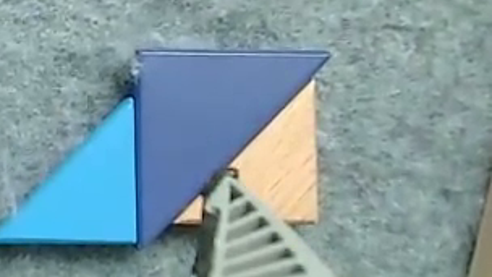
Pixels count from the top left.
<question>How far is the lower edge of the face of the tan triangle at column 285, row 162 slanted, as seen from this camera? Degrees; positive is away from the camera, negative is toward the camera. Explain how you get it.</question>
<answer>Normal (right, down, forward): (0.38, -0.03, -0.92)
Result: 0</answer>
